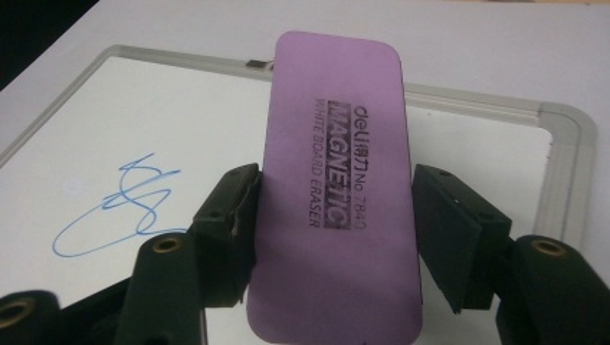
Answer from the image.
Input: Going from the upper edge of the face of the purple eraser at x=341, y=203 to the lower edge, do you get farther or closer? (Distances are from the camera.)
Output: Closer.
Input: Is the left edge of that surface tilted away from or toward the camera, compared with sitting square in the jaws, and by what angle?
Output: Toward by 2 deg.
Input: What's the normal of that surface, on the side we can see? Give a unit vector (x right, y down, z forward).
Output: x=0.04, y=-0.32, z=-0.95
